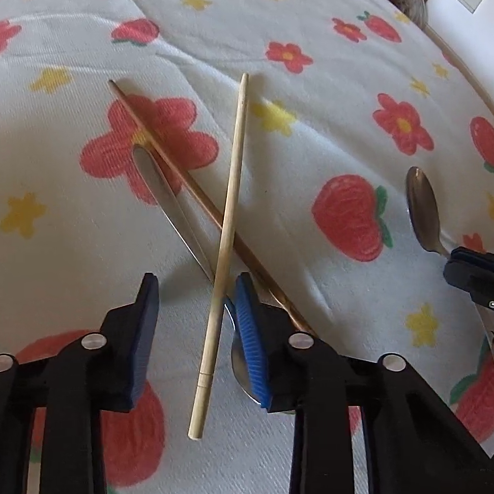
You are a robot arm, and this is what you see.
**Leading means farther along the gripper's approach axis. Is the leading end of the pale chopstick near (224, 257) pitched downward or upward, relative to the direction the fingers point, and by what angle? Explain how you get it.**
Ends: upper (245, 73); lower (195, 439)
Axis, lower to upper (right, down, forward): (0.10, -0.94, 0.31)
Fingers: (-0.16, -0.39, 0.91)
Result: upward by 50°

